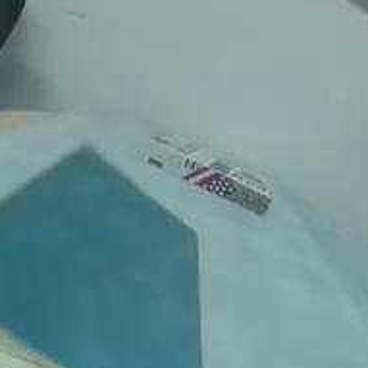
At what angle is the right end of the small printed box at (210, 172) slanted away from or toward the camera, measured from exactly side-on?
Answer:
7° toward the camera
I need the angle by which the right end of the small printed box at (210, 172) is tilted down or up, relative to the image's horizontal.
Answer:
25° down
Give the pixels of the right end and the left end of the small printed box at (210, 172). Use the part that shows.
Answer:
(271, 201) and (148, 144)
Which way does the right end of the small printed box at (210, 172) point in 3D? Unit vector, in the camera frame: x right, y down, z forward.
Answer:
(0.89, 0.42, -0.17)
